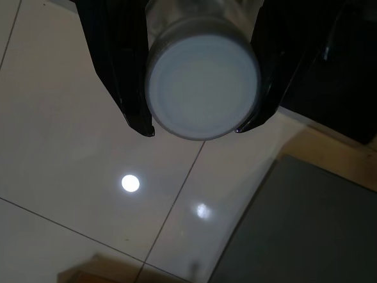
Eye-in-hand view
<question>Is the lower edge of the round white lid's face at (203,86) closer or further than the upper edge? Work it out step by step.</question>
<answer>Normal (right, down, forward): x=0.05, y=0.56, z=-0.83
Result: further</answer>
